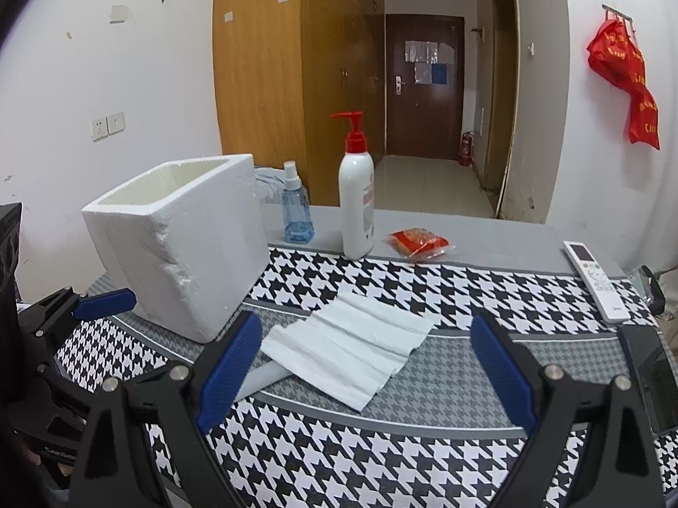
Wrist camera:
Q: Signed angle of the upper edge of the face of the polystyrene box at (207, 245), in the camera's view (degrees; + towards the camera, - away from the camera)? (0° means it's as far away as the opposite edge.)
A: 8
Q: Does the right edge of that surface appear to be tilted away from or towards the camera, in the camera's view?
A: away
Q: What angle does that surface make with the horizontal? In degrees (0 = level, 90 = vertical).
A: 90°
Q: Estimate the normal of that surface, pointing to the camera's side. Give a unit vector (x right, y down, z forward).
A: (0.96, 0.09, -0.25)
